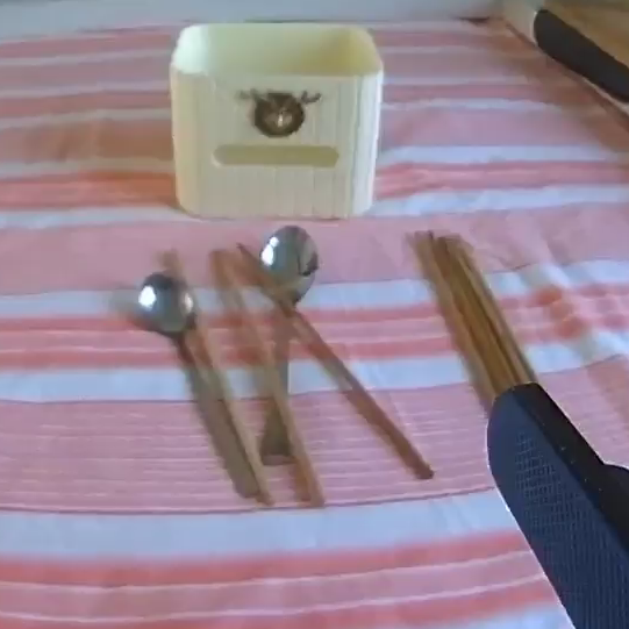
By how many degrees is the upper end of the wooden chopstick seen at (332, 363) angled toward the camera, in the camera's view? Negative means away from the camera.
-36

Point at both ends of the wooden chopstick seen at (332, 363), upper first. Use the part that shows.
(234, 247) and (430, 478)

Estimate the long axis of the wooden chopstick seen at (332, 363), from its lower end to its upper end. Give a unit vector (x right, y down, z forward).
(-0.52, -0.59, 0.62)

